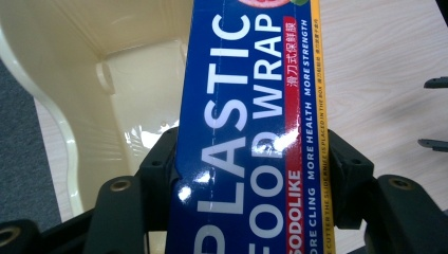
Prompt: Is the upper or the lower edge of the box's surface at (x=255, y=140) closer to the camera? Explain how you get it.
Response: Normal (right, down, forward): [0.01, -0.27, -0.96]
Result: lower

